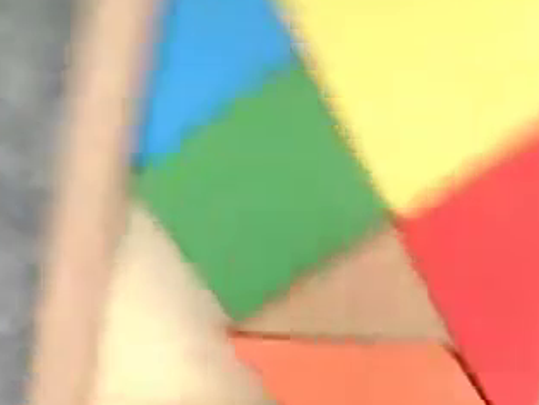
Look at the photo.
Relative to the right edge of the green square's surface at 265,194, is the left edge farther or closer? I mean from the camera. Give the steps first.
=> Normal (right, down, forward): x=0.31, y=0.23, z=-0.92
Result: closer
